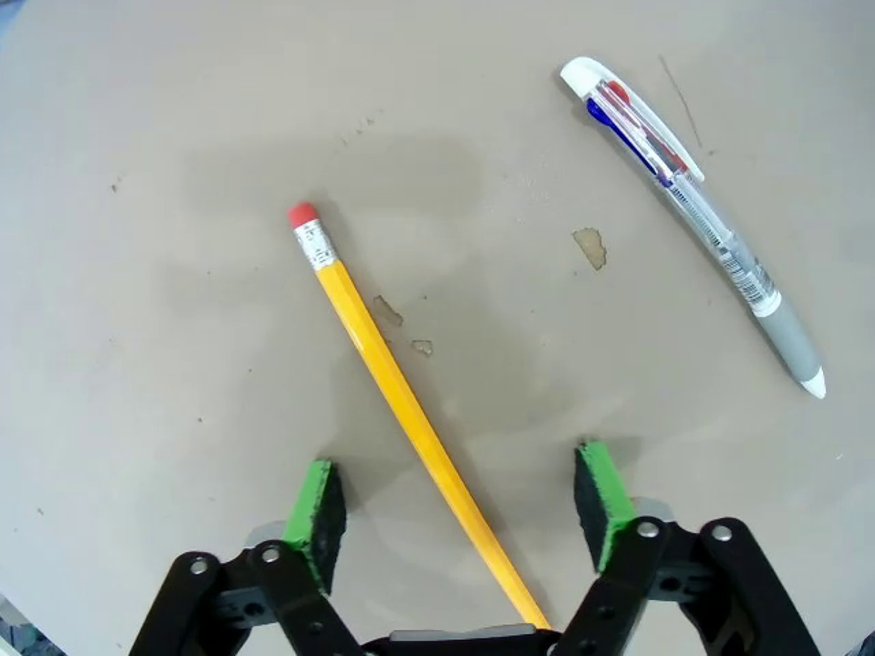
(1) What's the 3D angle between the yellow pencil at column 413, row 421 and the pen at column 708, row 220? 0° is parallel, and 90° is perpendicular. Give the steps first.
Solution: Ends: upper column 295, row 206; lower column 541, row 631
Axis, lower to upper (right, down, forward): x=-0.44, y=-0.86, z=-0.27
Other ends: upper column 570, row 60; lower column 819, row 400
Other axis, lower to upper: x=-0.72, y=-0.66, z=-0.20
Result: 20 degrees.
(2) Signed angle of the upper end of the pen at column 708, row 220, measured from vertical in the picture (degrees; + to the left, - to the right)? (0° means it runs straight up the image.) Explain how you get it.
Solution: Ends: upper column 570, row 60; lower column 819, row 400
Result: 36
